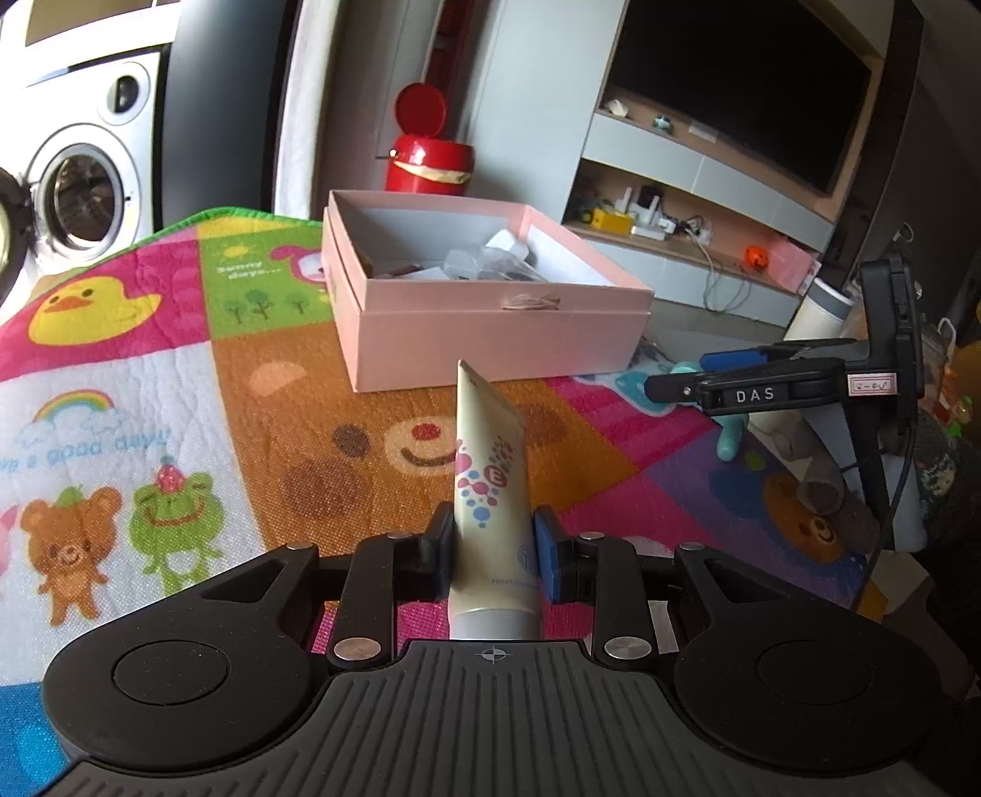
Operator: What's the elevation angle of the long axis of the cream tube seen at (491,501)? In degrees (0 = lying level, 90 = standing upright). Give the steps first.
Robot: Ends: lower (499,641); upper (483,359)
Axis, upper to lower (right, down, forward): x=0.05, y=0.68, z=-0.73
Up: x=0.22, y=-0.78, z=-0.59
Result: 5 degrees.
